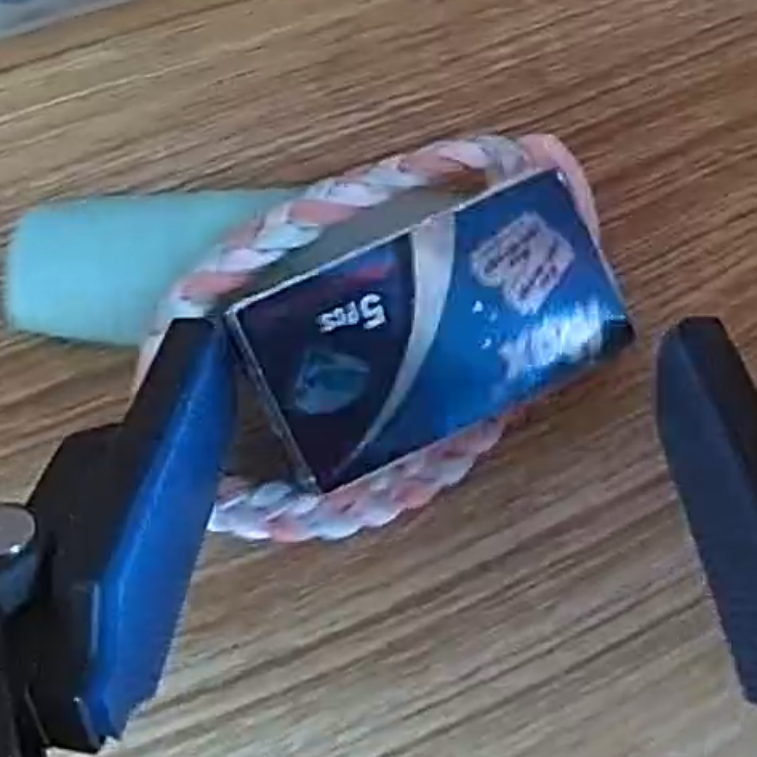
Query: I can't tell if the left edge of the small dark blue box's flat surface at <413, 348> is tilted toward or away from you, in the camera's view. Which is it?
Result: toward
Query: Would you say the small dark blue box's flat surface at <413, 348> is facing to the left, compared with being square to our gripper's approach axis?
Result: no
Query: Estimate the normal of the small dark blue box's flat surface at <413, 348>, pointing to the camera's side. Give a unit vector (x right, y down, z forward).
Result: x=0.19, y=0.16, z=-0.97
